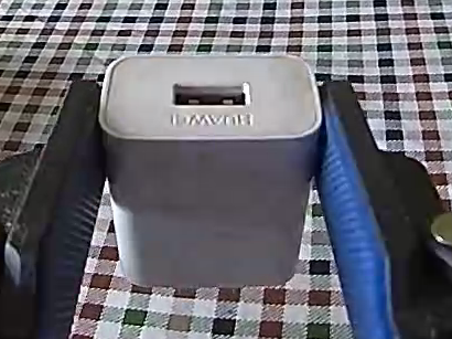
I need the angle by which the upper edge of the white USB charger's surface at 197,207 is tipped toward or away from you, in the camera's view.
51 degrees toward
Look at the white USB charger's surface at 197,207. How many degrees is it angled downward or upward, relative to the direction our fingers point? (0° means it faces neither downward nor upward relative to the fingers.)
12 degrees down
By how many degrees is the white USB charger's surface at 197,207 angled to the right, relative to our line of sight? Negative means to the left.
0
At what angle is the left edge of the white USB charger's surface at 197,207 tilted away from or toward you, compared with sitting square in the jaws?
0 degrees
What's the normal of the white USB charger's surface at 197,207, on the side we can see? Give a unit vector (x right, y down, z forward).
x=0.03, y=0.74, z=-0.67
